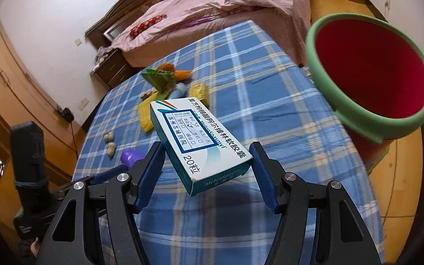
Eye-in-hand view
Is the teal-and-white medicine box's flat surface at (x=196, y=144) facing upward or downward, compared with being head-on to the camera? Up
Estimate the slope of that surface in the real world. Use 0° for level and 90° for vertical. 38°
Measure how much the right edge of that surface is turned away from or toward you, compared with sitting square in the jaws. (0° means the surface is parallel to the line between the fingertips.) 11° away
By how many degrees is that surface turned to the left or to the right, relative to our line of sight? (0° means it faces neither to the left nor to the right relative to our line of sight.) 11° right
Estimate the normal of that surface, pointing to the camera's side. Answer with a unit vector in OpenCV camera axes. [0.20, -0.72, -0.66]
